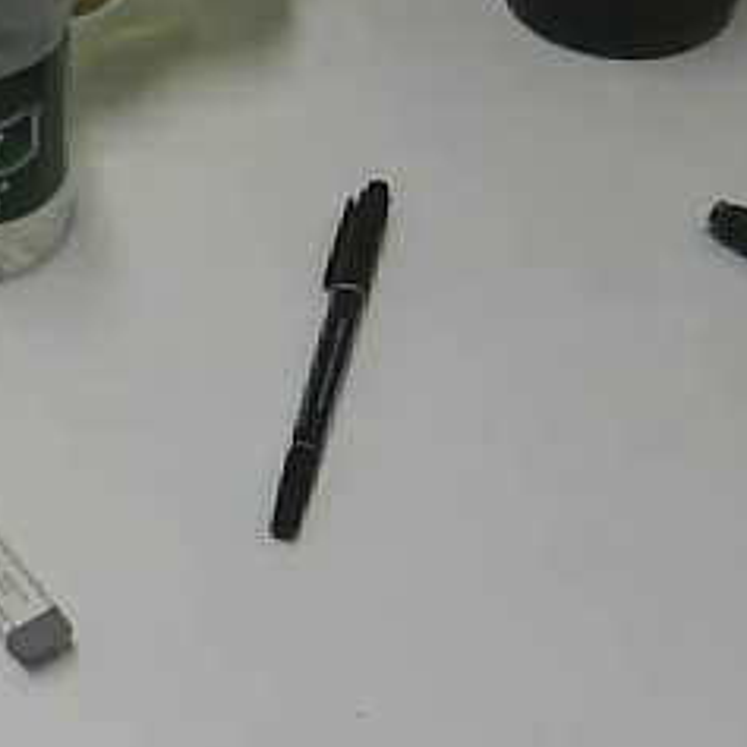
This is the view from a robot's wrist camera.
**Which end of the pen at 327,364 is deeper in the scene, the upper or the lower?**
upper

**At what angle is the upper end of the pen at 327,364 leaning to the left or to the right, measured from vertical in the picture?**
right by 14 deg

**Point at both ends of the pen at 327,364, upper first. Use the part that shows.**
375,180 and 282,540

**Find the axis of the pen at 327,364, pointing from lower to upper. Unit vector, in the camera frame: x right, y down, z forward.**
[0.15, -0.72, 0.68]

